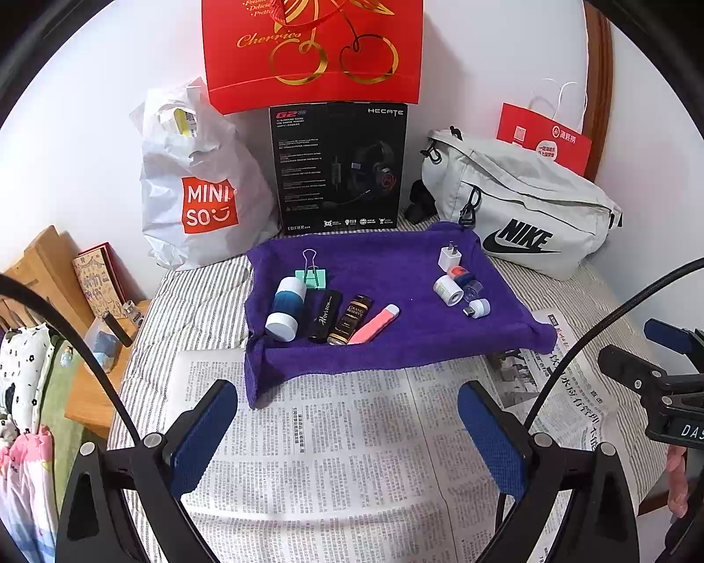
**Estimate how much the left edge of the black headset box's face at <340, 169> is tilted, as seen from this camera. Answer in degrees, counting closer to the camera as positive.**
7

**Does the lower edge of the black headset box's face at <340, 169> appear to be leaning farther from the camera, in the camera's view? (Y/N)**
Y

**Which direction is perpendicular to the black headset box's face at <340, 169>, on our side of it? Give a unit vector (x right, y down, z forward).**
[0.14, 0.66, -0.74]

